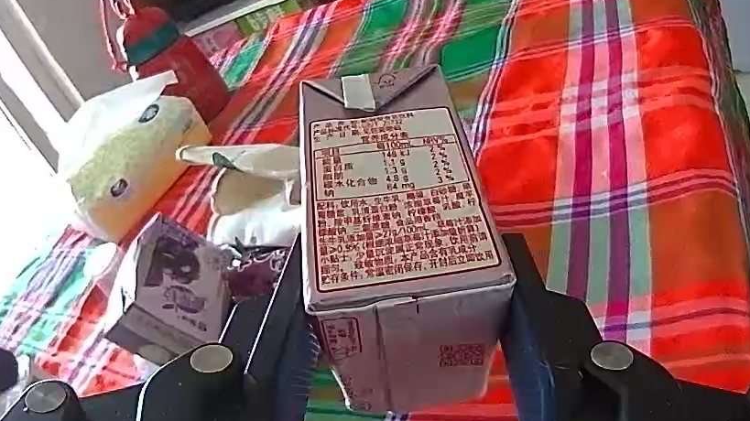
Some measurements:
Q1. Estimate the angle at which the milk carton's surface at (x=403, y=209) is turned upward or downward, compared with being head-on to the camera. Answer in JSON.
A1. {"direction": "up", "degrees": 39}

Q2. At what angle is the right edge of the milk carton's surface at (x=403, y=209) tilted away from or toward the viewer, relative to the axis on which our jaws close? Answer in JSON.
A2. {"direction": "toward", "degrees": 6}

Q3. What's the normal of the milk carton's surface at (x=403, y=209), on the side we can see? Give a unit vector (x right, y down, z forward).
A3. [-0.13, -0.62, -0.77]

